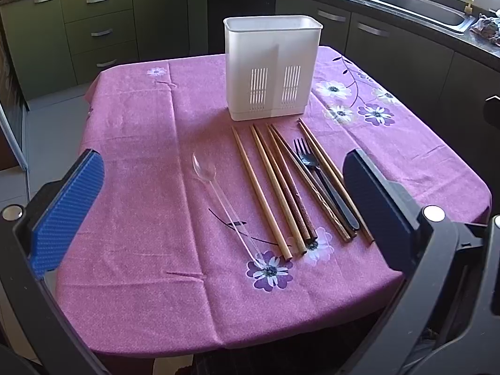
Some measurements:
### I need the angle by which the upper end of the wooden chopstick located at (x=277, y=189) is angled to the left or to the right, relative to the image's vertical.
22° to the left.

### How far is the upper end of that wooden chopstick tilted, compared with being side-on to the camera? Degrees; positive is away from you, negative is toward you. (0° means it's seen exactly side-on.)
38

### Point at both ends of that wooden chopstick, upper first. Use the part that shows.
(x=251, y=124) and (x=303, y=253)

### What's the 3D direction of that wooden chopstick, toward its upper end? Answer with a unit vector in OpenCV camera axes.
x=-0.24, y=-0.76, z=0.61

